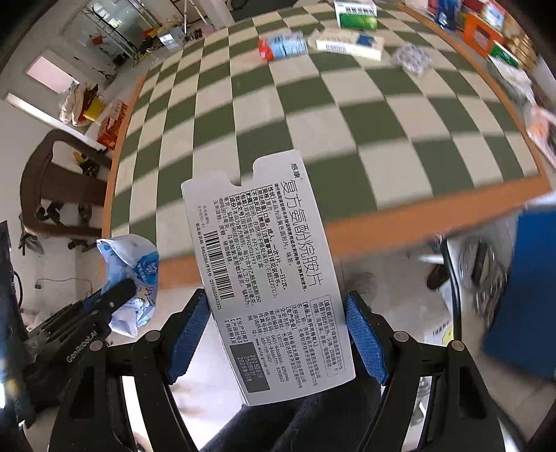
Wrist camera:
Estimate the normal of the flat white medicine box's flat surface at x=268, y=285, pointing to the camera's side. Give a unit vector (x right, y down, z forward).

x=0.04, y=-0.12, z=-0.99

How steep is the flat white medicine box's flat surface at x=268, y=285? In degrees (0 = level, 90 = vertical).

18 deg.

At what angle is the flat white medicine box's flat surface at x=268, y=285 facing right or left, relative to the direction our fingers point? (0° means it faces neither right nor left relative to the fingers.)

Right by 2 deg.

